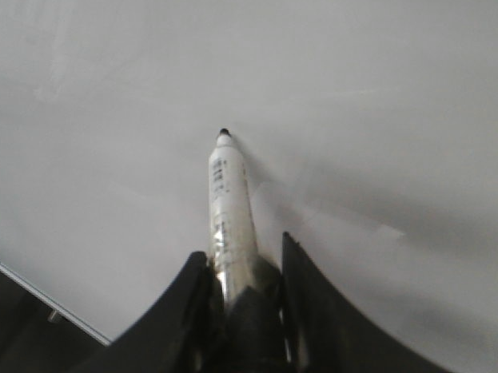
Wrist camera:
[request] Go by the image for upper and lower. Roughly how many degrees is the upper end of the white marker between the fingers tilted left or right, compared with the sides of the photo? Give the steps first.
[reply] Ends: upper x=225, y=128; lower x=237, y=305
Result: 4 deg left
